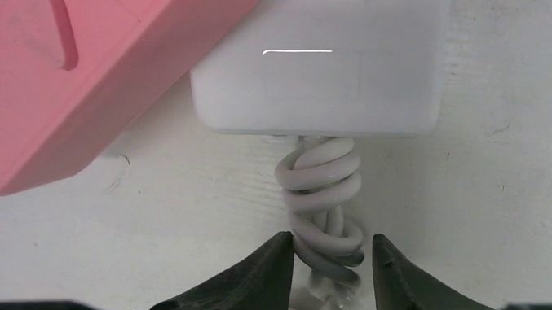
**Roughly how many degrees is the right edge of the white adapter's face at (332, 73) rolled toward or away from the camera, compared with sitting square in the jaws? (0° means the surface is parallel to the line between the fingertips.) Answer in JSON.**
{"direction": "toward", "degrees": 2}

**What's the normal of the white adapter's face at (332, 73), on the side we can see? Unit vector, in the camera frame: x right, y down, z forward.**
x=-0.22, y=0.28, z=-0.94

